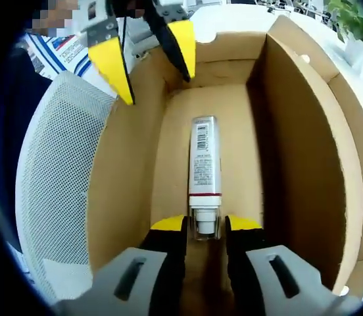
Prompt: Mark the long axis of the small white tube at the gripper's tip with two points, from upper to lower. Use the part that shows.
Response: x=202, y=116 and x=204, y=239

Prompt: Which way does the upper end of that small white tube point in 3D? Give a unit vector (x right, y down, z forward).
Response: (0.04, -0.94, 0.34)

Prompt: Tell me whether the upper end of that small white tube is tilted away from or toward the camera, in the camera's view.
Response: away from the camera

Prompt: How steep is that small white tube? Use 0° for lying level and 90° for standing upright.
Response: 0°

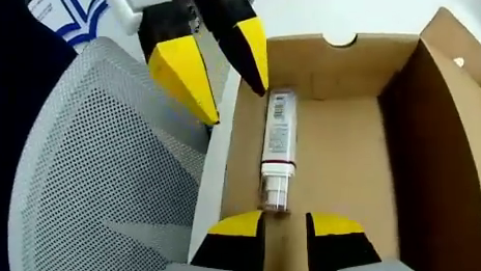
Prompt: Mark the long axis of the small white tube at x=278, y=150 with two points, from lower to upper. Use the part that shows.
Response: x=275, y=211 and x=281, y=89

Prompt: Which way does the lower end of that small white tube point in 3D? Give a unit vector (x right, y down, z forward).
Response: (-0.12, 0.91, -0.40)

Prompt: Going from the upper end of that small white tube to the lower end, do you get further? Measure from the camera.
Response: no

